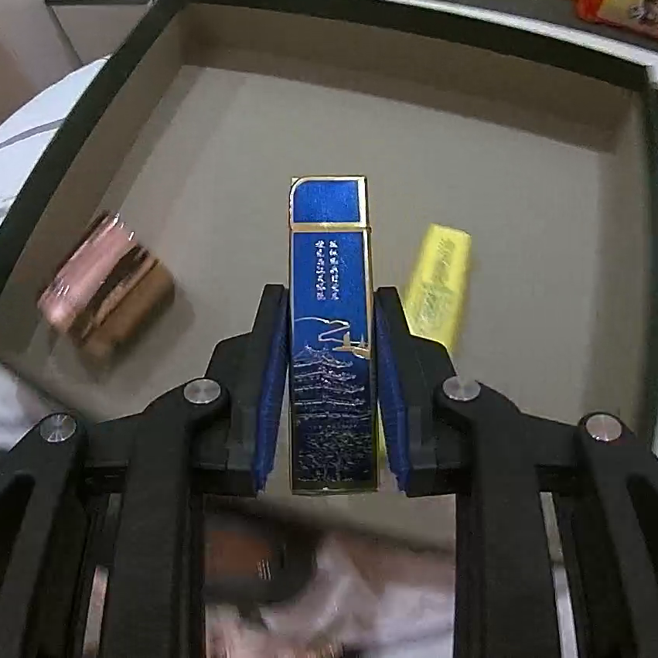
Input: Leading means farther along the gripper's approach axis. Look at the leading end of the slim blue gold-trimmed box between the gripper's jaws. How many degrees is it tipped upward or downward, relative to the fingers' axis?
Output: up by 49 degrees
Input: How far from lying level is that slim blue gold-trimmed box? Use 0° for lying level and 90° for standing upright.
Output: 5 degrees
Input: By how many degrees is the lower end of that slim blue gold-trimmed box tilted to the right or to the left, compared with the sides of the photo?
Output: right by 3 degrees
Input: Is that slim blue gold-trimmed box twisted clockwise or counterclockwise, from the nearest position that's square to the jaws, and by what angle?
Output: CCW by 4 degrees
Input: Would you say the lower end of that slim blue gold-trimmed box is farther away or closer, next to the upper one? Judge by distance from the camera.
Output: closer
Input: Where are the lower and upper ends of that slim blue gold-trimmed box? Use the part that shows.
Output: (x=340, y=494) and (x=323, y=175)
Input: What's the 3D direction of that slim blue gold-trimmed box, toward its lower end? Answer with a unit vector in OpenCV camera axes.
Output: x=0.05, y=0.99, z=-0.15
